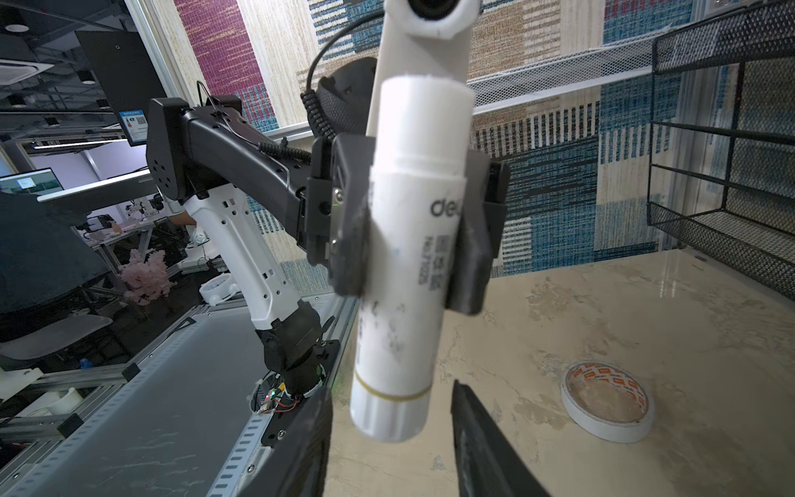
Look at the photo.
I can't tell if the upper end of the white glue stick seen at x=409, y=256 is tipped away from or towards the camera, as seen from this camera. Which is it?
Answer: towards the camera
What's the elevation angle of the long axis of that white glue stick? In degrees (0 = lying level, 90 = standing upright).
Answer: 68 deg
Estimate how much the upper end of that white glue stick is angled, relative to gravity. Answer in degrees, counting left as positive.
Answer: -21
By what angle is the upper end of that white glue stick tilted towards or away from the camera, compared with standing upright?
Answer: 8 deg away from the camera
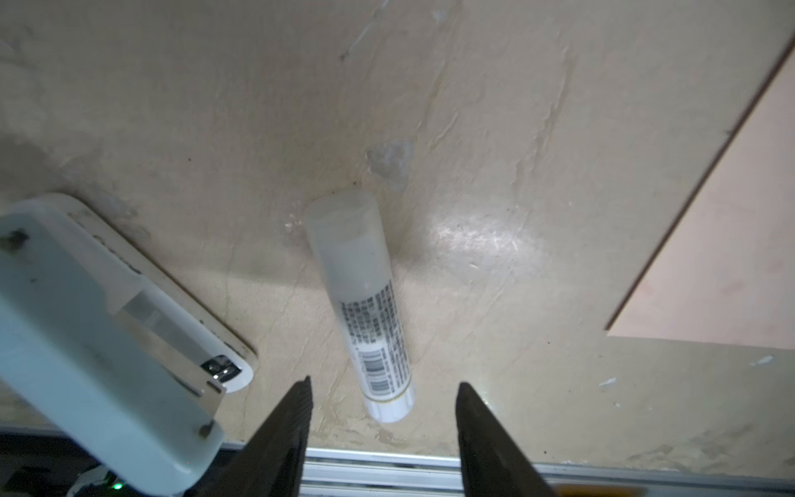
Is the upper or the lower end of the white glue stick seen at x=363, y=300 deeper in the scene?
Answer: the lower end
